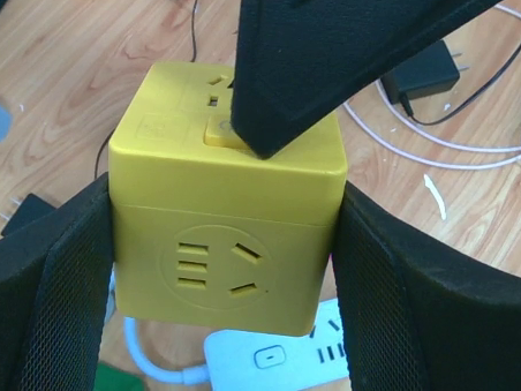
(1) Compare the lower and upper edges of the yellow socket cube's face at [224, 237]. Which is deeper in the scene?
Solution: lower
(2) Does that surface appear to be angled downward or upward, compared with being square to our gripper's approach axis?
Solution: up
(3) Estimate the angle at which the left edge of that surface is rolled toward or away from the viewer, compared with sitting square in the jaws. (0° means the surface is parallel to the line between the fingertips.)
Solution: away by 4 degrees
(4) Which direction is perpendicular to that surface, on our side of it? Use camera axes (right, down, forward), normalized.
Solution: [-0.02, 0.58, -0.82]
